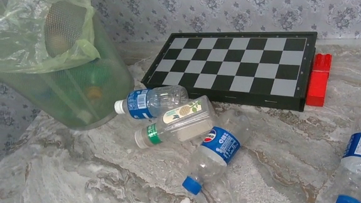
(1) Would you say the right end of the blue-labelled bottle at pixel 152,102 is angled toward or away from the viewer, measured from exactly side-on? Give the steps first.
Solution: Ends: right 187,94; left 115,110
Axis, left to right (right, down, forward): [0.92, -0.20, -0.33]
Result: toward
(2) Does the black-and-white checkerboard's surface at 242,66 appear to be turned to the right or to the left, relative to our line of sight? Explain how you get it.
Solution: Normal (right, down, forward): [-0.34, -0.64, -0.69]
Result: left
